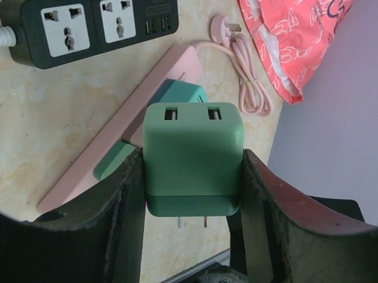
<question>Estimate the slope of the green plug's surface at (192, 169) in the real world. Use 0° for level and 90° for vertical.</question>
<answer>51°</answer>
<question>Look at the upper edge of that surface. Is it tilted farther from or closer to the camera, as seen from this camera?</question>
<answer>closer</answer>
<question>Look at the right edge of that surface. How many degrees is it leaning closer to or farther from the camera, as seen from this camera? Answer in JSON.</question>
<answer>{"direction": "farther", "degrees": 2}</answer>
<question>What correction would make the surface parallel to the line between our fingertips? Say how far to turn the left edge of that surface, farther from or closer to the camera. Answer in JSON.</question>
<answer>{"turn": "farther", "degrees": 2}</answer>
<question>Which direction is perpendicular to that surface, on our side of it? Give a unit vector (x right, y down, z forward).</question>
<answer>(0.02, 0.45, -0.89)</answer>
